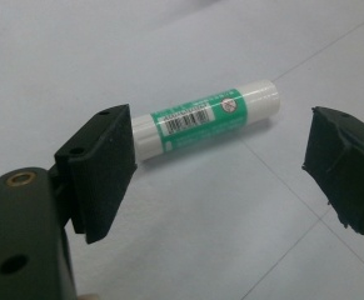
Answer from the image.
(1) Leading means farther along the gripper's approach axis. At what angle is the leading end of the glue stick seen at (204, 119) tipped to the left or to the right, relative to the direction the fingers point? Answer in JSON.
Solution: {"direction": "right", "degrees": 69}
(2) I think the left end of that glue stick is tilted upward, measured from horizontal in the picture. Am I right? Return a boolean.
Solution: False
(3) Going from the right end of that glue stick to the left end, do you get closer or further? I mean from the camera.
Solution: Closer.
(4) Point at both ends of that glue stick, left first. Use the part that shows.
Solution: (131, 142) and (278, 95)
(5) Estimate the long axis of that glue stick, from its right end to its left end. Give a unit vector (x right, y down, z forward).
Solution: x=-0.93, y=0.32, z=-0.19
